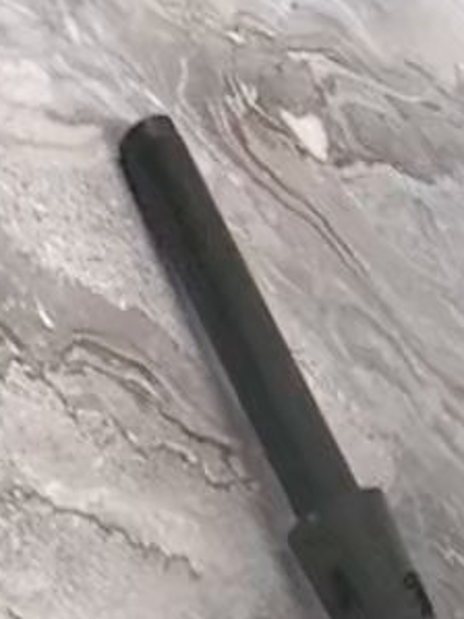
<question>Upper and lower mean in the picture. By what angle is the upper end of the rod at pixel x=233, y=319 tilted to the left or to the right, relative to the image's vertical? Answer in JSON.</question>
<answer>{"direction": "left", "degrees": 27}</answer>
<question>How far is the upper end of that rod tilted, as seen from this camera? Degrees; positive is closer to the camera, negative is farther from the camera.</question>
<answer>-17</answer>
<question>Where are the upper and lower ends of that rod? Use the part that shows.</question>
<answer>x=134, y=125 and x=329, y=508</answer>
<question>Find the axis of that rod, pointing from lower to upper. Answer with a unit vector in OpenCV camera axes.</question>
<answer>(-0.47, -0.83, 0.29)</answer>
